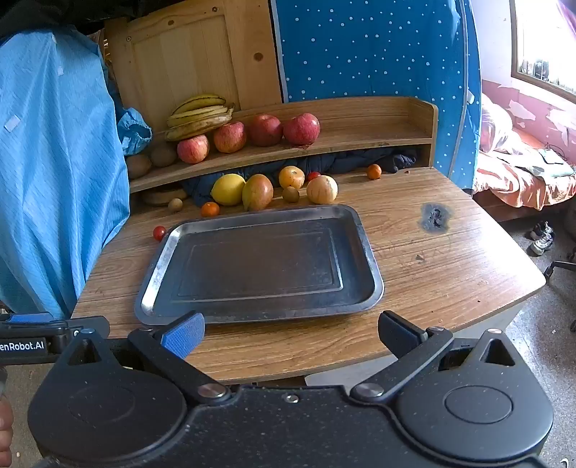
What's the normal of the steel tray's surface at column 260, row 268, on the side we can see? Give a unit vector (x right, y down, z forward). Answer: x=-0.11, y=-0.77, z=-0.62
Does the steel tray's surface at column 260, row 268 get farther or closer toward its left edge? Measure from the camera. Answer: Farther.
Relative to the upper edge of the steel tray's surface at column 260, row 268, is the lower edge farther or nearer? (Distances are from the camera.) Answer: Nearer.
